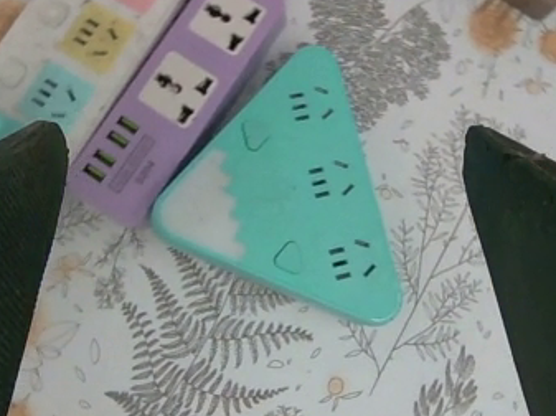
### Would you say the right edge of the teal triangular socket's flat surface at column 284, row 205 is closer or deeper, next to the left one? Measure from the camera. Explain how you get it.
Normal (right, down, forward): x=0.19, y=-0.11, z=-0.98
Result: deeper

